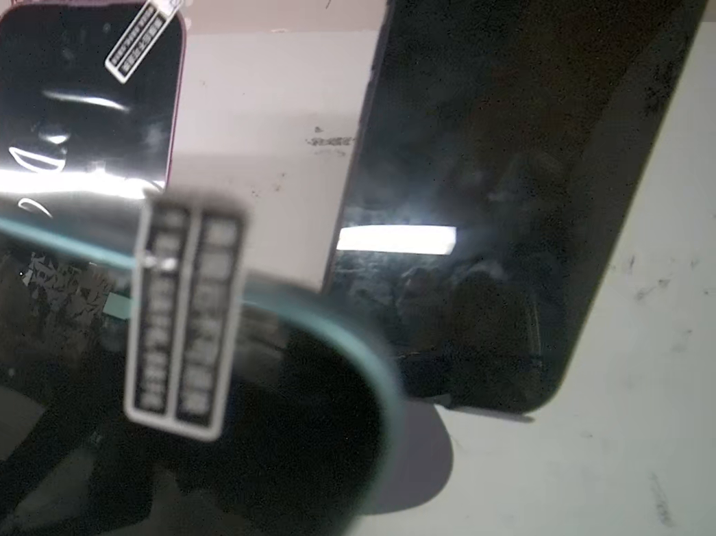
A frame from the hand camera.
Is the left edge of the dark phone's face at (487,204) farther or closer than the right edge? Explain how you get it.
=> Normal (right, down, forward): x=0.23, y=-0.01, z=-0.97
Result: closer
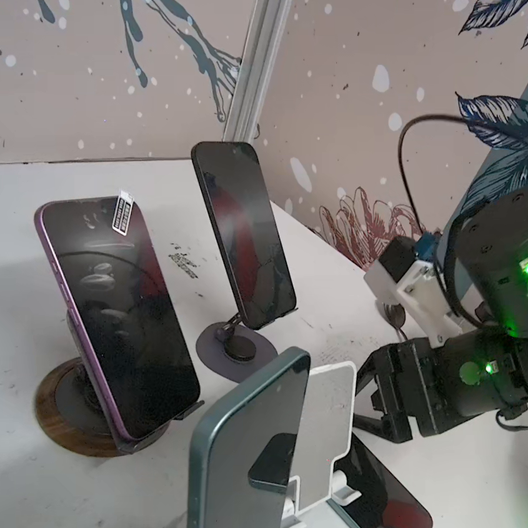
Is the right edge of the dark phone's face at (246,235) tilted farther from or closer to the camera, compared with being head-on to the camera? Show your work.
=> Normal (right, down, forward): x=0.69, y=-0.19, z=-0.70
Result: farther from the camera
